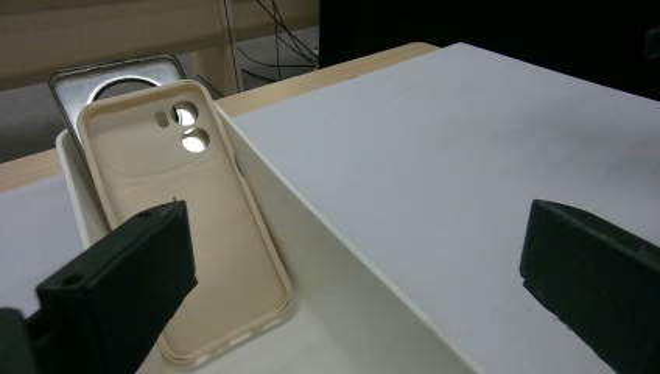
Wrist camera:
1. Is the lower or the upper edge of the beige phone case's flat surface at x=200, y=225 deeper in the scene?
Upper
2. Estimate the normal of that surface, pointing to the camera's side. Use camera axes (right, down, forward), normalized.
(0.27, -0.25, -0.93)
